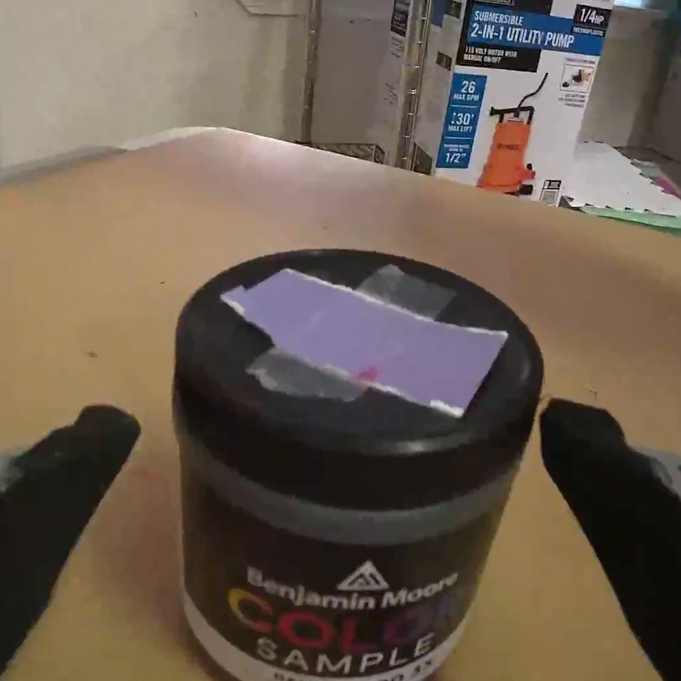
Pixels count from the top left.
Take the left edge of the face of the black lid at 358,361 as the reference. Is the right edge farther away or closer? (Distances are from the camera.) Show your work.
Normal (right, down, forward): [0.11, -0.82, -0.56]
Result: Farther away
